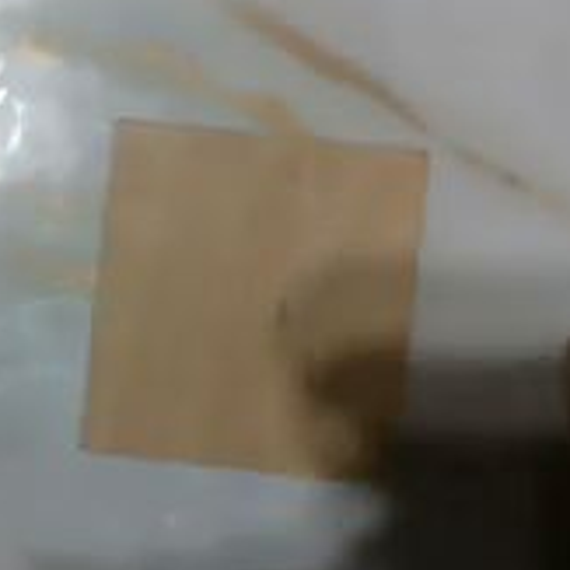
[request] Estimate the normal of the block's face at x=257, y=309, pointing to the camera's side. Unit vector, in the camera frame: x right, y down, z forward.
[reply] (0.08, 0.01, -1.00)
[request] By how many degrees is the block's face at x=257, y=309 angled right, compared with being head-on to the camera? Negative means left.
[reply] 4
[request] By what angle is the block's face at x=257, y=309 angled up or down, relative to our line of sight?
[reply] Down by 2°
